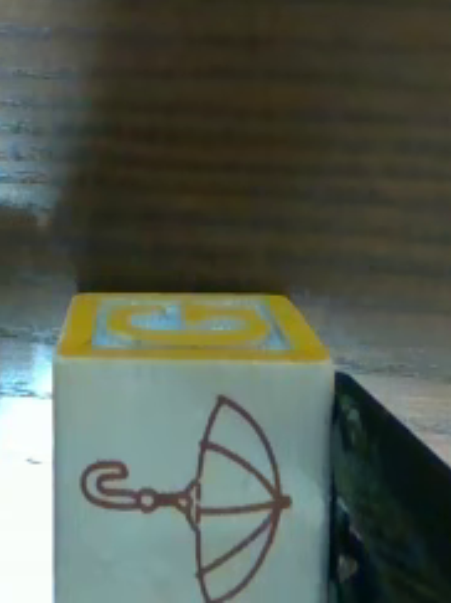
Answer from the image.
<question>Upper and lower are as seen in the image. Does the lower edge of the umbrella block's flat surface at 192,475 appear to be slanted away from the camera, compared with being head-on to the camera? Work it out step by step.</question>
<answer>Normal (right, down, forward): x=0.15, y=0.16, z=-0.97
Result: Yes.</answer>
